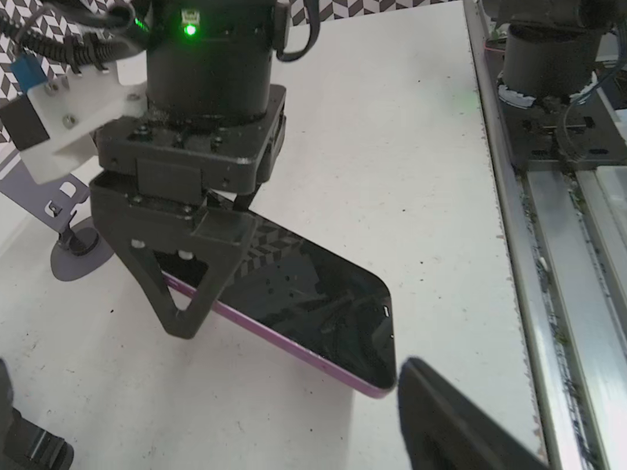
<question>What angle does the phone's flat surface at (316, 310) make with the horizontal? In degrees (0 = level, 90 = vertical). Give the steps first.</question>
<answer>Normal (right, down, forward): x=0.38, y=-0.57, z=-0.73
Up: x=-0.12, y=-0.64, z=-0.76
Result: 30 deg</answer>
